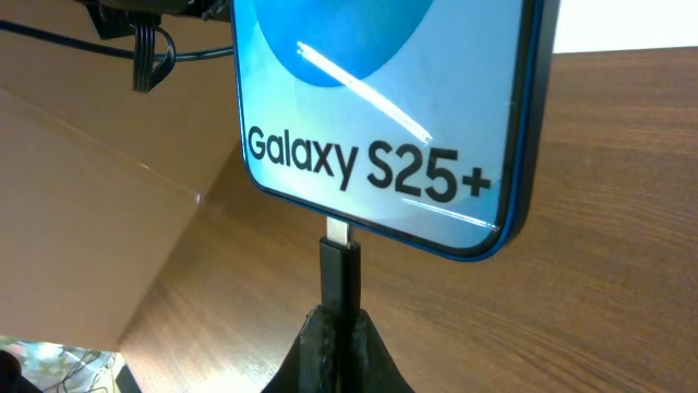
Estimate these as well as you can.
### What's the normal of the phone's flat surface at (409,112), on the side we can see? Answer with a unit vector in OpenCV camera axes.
[-0.61, 0.24, -0.76]

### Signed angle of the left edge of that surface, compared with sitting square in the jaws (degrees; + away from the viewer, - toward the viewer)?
38

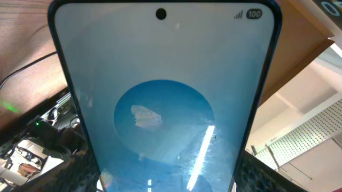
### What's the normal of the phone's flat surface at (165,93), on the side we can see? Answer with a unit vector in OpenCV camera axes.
[-0.04, 0.47, -0.88]

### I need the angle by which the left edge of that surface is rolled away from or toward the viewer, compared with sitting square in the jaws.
2° away

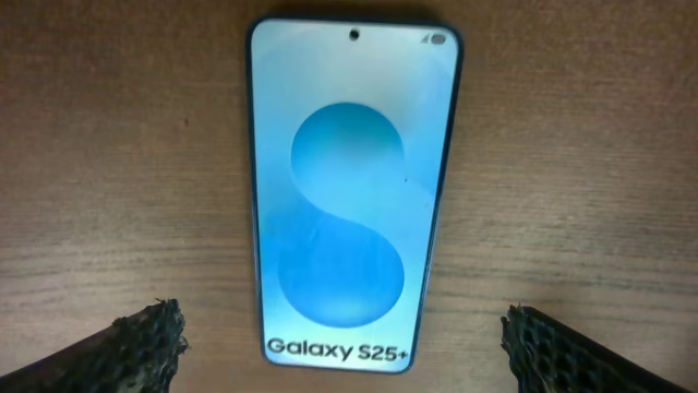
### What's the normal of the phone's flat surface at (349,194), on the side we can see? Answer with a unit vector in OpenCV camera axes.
[-0.04, 0.37, -0.93]

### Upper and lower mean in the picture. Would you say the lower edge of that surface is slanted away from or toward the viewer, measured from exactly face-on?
Away

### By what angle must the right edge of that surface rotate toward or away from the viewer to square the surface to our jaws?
Turn it 2° away from the viewer

